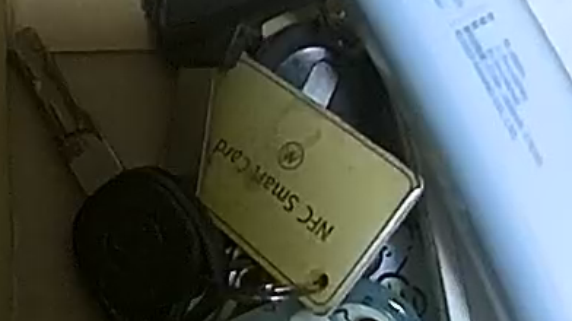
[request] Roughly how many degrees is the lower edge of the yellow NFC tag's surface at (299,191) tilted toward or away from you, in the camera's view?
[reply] 2 degrees toward
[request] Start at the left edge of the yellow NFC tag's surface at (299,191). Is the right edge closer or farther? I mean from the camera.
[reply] closer
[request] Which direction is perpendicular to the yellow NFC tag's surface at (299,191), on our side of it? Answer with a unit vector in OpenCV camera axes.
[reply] [-0.41, -0.06, -0.91]
